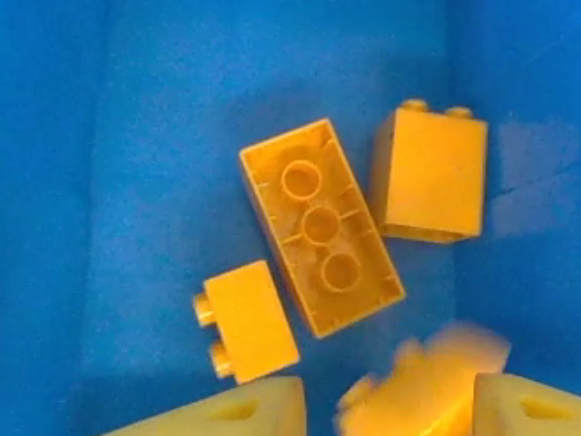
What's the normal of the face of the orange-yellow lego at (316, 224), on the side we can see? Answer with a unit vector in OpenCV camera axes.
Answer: x=0.01, y=-0.05, z=-1.00
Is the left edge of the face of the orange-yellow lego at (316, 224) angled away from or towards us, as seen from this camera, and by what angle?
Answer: 3° towards
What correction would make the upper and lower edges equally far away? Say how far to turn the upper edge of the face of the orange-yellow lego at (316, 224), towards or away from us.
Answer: Turn it 2° towards us
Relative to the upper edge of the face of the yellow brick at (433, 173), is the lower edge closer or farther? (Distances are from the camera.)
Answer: Closer
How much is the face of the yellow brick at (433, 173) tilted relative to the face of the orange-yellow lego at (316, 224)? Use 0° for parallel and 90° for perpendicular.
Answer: 8°
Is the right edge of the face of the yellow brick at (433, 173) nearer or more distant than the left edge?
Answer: More distant
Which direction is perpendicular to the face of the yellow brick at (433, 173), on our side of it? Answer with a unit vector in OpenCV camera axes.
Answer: x=0.12, y=-0.12, z=-0.98
